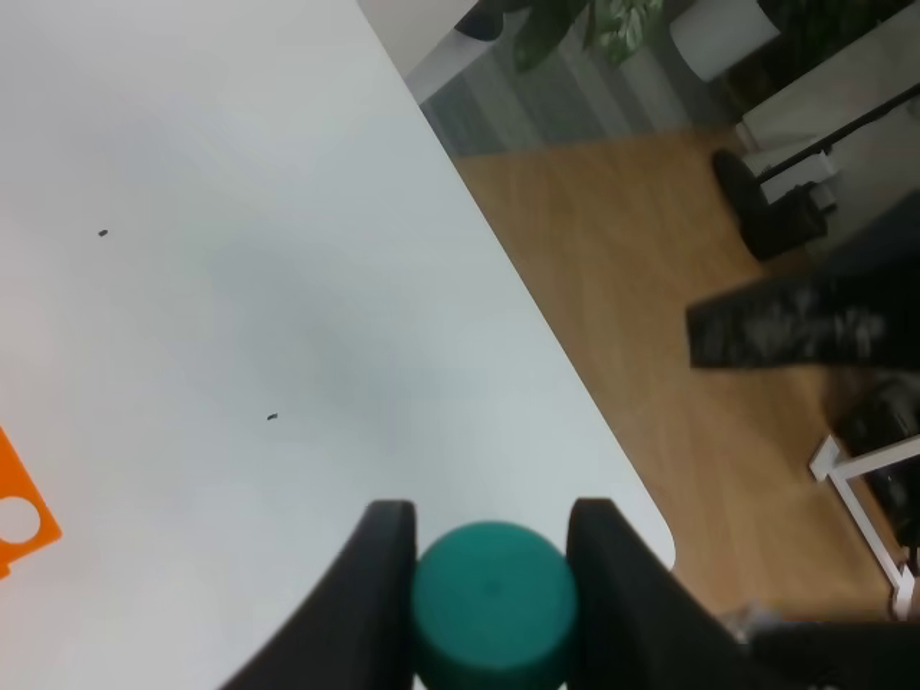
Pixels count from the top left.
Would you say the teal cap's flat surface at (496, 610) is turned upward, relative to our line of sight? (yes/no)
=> Yes
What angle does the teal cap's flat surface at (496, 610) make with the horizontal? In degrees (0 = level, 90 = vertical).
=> 47 degrees
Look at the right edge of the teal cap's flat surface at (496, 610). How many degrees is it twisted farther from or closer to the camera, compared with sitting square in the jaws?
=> Farther by 1 degree
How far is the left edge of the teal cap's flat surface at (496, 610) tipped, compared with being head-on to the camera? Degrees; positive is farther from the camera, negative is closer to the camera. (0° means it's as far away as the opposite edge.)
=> -2
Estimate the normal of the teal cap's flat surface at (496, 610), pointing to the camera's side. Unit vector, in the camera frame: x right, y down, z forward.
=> [0.01, -0.80, -0.60]
